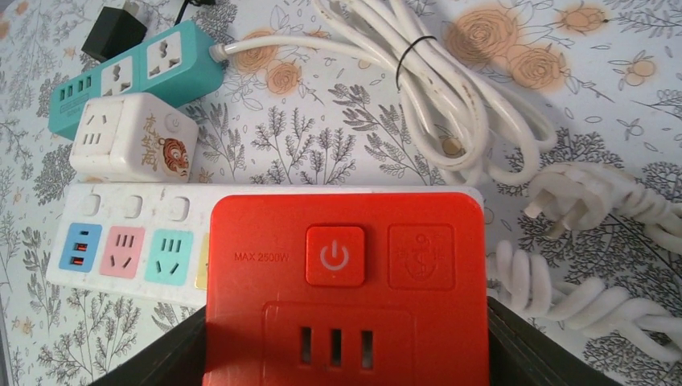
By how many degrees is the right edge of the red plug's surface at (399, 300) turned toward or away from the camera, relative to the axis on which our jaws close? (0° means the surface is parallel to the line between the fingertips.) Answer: 8 degrees toward
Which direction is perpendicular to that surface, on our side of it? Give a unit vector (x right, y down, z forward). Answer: x=-0.18, y=-0.13, z=-0.98
